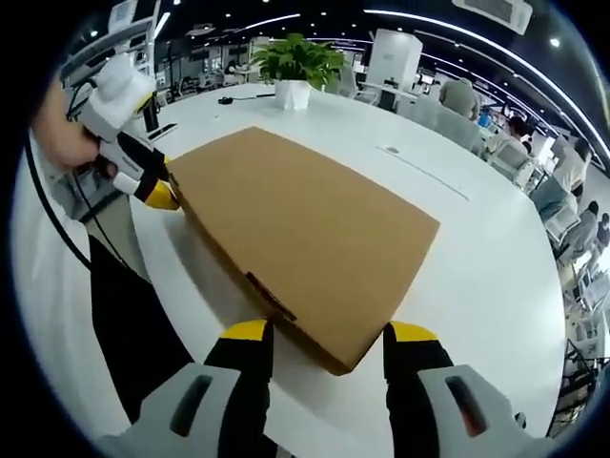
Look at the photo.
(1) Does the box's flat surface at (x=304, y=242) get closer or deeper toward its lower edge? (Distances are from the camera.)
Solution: closer
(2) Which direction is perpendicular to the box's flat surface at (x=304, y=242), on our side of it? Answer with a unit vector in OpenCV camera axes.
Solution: [0.01, -0.64, -0.77]
